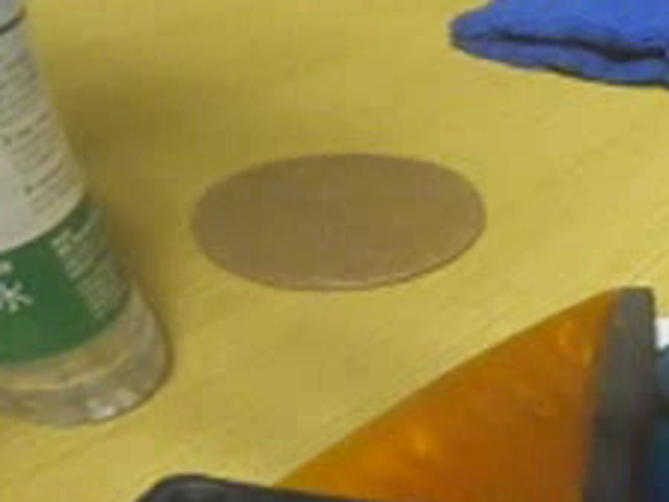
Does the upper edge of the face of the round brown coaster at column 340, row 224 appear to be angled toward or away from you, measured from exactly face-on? away from me
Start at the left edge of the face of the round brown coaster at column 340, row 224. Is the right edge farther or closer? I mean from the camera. closer
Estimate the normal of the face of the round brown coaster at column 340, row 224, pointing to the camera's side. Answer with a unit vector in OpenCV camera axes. (-0.16, -0.81, -0.57)
